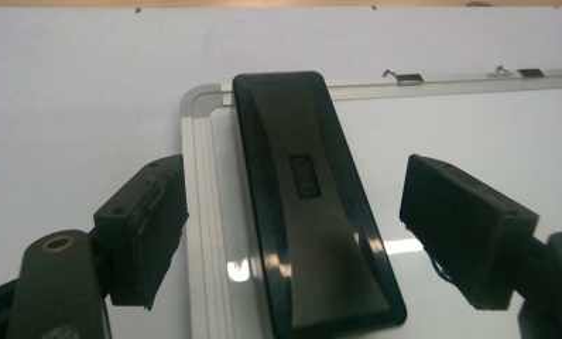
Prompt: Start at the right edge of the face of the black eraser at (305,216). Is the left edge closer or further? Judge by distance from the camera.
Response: closer

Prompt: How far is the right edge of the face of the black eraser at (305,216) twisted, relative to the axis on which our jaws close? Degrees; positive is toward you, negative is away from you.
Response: -6

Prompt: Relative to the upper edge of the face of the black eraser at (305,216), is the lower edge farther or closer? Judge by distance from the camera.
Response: closer

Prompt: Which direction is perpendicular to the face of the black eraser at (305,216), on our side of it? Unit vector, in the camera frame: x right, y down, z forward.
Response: [0.15, -0.50, -0.85]

